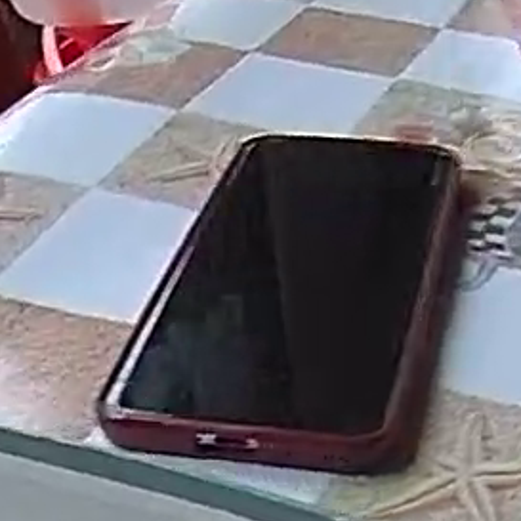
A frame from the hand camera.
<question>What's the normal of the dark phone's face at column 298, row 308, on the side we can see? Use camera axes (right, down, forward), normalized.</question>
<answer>[-0.07, -0.85, -0.52]</answer>
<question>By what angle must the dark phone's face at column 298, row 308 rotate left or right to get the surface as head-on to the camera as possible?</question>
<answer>turn it 5 deg right</answer>
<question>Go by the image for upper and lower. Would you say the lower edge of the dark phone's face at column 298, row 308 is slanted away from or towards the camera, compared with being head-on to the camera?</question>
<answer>towards</answer>
